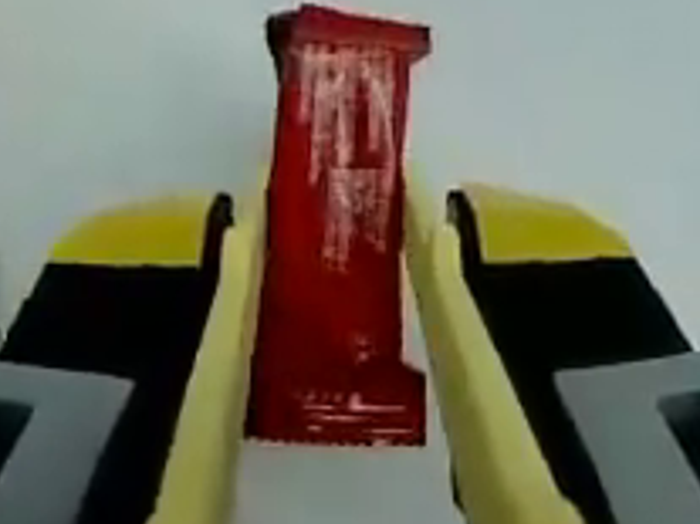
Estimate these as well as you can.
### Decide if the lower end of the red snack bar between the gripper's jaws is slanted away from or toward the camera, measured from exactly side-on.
Toward the camera.

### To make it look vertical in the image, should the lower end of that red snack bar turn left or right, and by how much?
Turn it 4 degrees right.

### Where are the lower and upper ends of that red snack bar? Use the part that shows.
(321,445) and (348,9)

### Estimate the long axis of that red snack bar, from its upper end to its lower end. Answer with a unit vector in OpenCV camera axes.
[-0.05, 0.97, -0.23]

